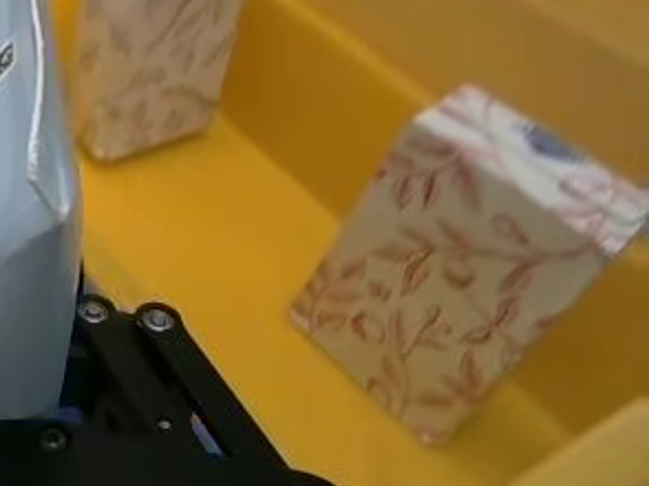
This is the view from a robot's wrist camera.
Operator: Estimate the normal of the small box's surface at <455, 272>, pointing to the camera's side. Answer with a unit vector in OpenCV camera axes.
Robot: x=-0.55, y=0.37, z=-0.75
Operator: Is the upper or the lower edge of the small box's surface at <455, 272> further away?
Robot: lower
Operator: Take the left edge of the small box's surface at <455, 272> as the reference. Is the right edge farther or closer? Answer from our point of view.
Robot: closer
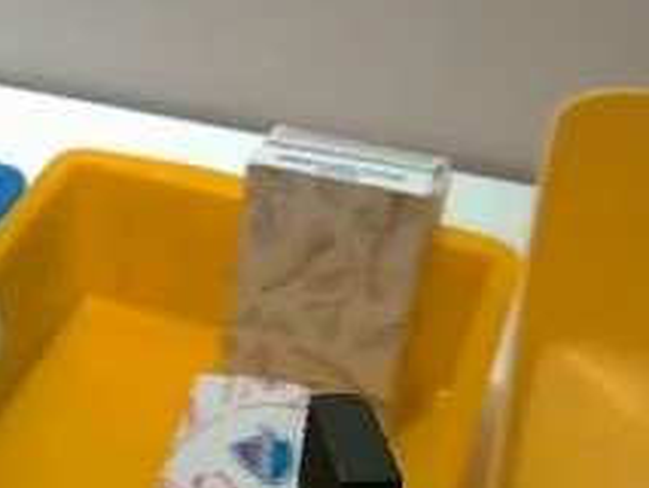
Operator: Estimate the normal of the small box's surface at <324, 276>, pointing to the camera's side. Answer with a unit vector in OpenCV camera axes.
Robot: x=-0.26, y=0.46, z=-0.85
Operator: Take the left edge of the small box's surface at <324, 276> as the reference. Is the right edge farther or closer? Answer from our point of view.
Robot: closer
